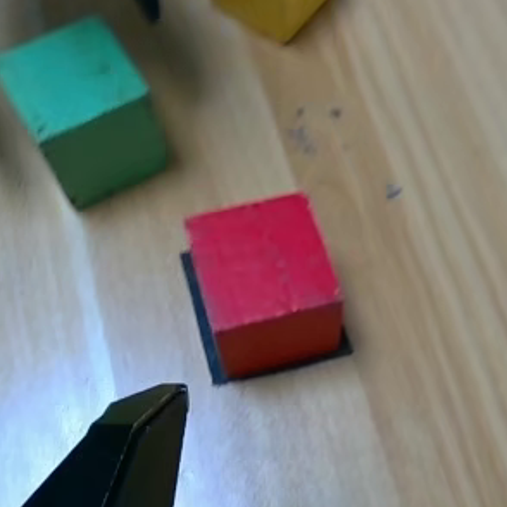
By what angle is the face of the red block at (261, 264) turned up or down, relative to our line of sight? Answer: 29° up
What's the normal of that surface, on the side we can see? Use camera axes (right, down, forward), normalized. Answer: (-0.06, -0.49, -0.87)
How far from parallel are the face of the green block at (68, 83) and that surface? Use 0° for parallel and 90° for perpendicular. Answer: 2°
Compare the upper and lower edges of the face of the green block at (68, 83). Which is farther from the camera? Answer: upper
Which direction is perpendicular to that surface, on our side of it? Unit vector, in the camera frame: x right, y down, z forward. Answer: (-0.05, -0.52, -0.85)
